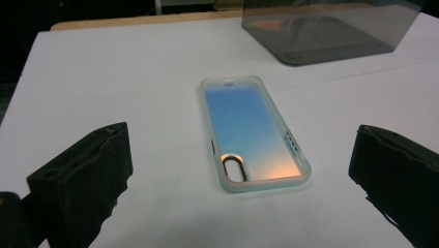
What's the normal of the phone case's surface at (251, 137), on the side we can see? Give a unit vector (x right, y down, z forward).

x=0.06, y=-0.71, z=-0.70

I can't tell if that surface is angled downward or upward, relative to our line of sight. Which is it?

up

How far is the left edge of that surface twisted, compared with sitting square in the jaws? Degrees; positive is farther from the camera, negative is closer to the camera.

-3

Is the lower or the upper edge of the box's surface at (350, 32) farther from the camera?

lower

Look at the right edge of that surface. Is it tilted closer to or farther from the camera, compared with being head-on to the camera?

farther

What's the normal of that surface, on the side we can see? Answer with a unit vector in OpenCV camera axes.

x=0.35, y=0.68, z=-0.65

